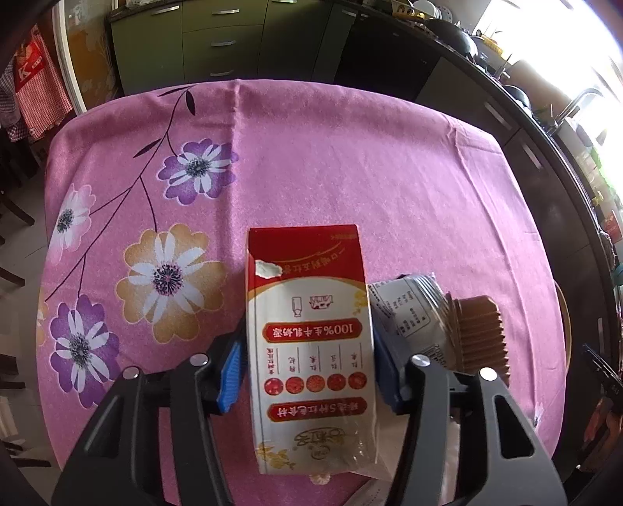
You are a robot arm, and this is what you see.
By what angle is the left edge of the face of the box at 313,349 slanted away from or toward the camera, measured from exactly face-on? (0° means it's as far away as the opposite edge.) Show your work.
Normal (right, down, forward): [0.04, -0.36, -0.93]
Result: Toward by 3 degrees

